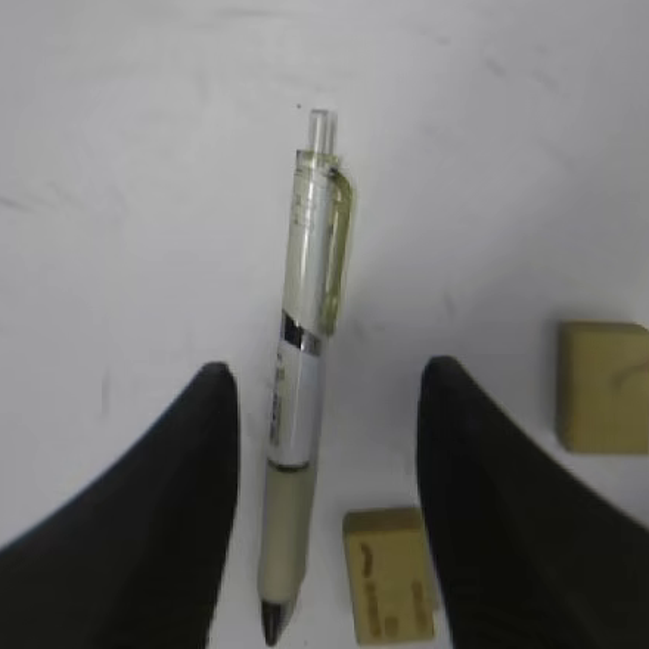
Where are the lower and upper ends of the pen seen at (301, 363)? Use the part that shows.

(271, 645) and (328, 111)

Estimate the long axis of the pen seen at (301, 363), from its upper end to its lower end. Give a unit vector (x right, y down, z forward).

[-0.11, 0.98, 0.16]

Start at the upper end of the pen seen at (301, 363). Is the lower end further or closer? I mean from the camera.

Further

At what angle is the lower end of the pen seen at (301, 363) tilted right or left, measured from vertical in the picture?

6 degrees left

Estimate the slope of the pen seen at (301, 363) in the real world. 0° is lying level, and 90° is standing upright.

0 degrees

